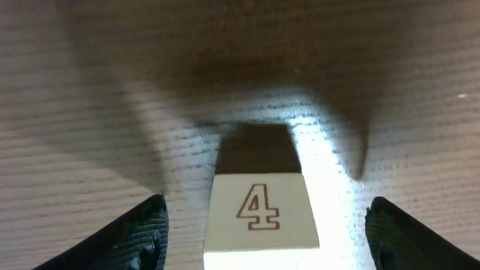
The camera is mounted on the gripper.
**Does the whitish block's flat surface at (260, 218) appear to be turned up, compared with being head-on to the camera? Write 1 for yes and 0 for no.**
1

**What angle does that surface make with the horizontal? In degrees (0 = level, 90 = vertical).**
90 degrees

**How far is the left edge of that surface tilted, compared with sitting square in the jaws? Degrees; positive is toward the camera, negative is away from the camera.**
1

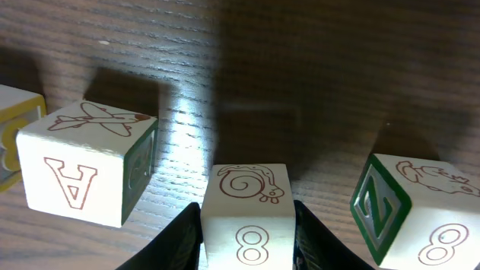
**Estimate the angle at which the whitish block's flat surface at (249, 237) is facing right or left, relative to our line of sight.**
0 degrees

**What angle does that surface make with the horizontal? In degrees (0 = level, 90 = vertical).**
4 degrees

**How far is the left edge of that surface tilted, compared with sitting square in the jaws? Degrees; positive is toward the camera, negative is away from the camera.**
-1

